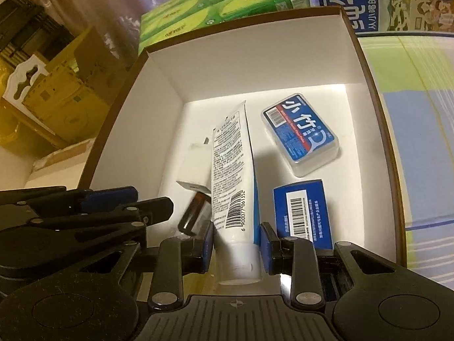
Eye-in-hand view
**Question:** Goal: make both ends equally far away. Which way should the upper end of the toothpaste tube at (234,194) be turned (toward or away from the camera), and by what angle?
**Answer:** Turn it toward the camera by 40 degrees

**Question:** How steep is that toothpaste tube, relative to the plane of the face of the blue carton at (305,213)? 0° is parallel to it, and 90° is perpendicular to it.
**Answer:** 9 degrees

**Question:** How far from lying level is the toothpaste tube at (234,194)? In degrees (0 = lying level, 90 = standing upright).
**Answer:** 10 degrees

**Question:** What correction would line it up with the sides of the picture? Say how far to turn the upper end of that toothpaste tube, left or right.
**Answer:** Turn it right by 4 degrees

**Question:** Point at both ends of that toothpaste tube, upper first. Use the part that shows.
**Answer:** (228,103) and (240,284)

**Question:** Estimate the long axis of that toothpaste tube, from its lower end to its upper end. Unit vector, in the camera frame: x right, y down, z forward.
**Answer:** (-0.03, -0.77, 0.64)

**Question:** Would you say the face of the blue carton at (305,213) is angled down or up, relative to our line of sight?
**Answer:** Up

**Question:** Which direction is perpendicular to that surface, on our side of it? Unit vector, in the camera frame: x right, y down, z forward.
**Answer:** (-0.34, -0.46, -0.82)

